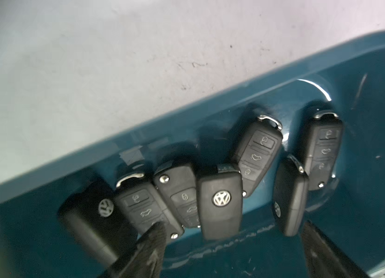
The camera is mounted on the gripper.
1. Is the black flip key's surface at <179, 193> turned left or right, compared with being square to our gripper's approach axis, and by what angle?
7° right.
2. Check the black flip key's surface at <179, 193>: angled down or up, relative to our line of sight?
Down.
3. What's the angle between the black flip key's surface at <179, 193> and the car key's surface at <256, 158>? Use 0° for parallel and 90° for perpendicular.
2°.
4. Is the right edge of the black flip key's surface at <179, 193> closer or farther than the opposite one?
Closer.
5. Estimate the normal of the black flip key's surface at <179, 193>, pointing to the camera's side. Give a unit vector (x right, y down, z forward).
x=-0.09, y=0.38, z=-0.92
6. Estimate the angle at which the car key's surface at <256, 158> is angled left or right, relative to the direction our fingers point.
9° right.
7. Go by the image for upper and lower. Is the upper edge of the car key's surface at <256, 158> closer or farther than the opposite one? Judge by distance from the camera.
Closer.
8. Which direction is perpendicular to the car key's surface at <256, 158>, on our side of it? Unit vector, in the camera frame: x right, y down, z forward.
x=-0.05, y=0.36, z=-0.93
